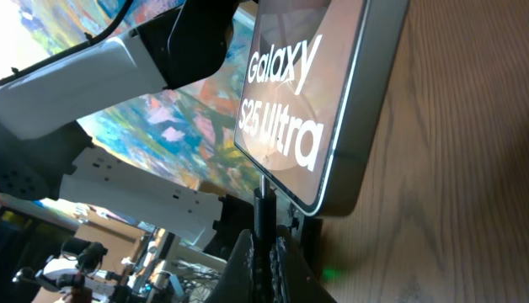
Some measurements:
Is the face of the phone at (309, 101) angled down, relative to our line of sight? Nope.
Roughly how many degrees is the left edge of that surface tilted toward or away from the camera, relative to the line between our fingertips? Away by 70 degrees.
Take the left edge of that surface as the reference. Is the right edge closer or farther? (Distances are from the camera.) Closer.
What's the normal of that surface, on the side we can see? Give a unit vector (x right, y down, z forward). [-0.93, -0.15, -0.34]
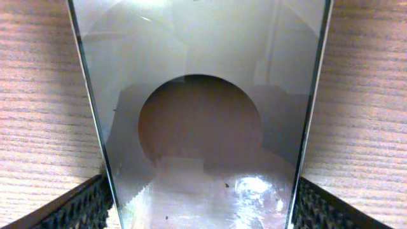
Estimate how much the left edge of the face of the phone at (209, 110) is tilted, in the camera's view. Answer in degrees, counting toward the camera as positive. 0
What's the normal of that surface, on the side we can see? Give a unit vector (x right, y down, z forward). [-0.02, 0.36, -0.93]
